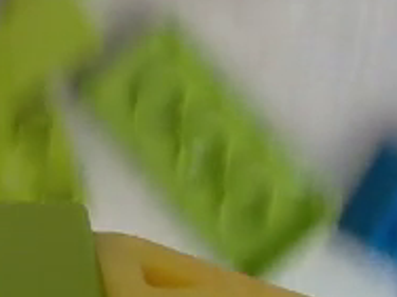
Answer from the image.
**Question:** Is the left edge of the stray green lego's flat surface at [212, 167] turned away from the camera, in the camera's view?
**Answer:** No

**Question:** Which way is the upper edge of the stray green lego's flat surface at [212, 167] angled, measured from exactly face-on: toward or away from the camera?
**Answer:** Toward the camera

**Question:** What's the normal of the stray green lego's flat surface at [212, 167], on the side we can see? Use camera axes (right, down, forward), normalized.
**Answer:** x=0.28, y=0.17, z=-0.94

